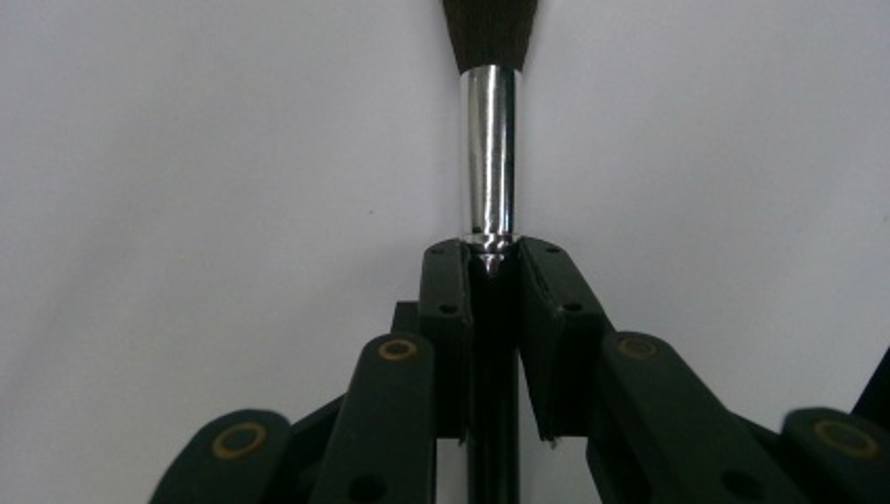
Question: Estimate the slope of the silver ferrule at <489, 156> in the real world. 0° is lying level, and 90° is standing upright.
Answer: 7 deg

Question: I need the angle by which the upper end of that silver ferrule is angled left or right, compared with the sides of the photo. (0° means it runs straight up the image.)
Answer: left by 2 deg

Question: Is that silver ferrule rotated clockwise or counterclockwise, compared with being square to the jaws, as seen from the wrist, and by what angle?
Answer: counterclockwise by 3 deg

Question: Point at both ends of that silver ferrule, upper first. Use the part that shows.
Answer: <486, 66> and <492, 240>

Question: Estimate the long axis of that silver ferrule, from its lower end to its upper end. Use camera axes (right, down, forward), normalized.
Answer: (-0.05, -0.99, -0.09)

